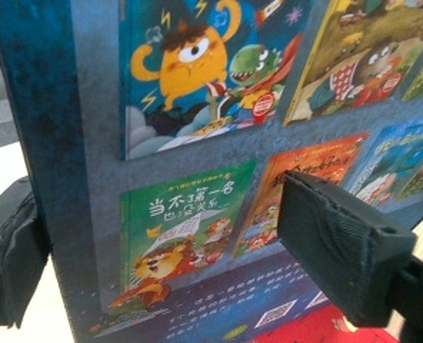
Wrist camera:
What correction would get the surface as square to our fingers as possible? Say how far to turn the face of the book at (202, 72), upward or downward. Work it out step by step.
Normal (right, down, forward): [0.50, 0.58, -0.64]
Fingers: [-0.23, -0.30, 0.93]
Result: turn it 20 deg up
